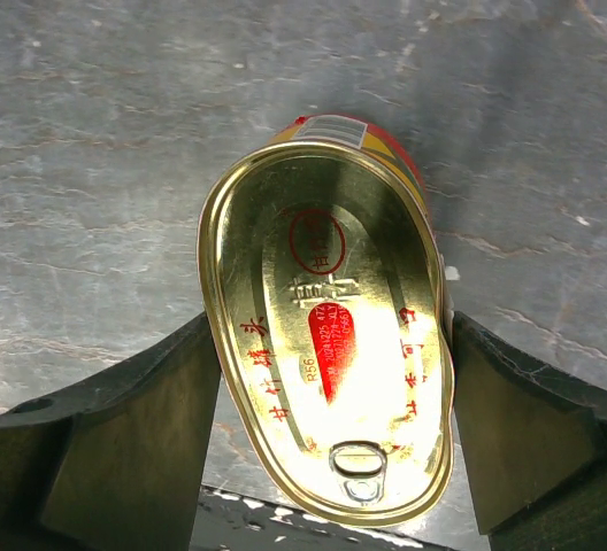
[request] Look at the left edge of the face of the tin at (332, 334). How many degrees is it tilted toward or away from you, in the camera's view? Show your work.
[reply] Normal (right, down, forward): (-0.16, 0.27, -0.95)
Result: Away by 6°.
